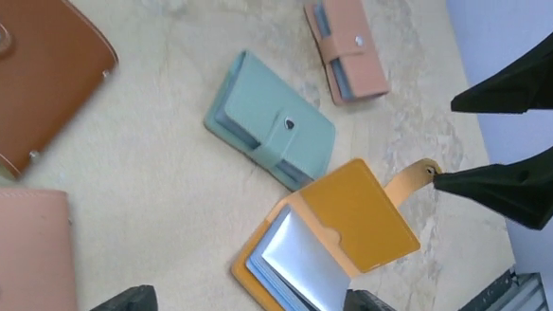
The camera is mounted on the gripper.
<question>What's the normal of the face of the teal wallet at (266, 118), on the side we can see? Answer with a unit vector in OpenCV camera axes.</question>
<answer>(0.64, -0.32, -0.69)</answer>
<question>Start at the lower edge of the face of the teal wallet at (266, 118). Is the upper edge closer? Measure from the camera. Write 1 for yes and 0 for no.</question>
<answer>0</answer>
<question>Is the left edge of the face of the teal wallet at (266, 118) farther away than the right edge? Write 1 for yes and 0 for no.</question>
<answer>0</answer>
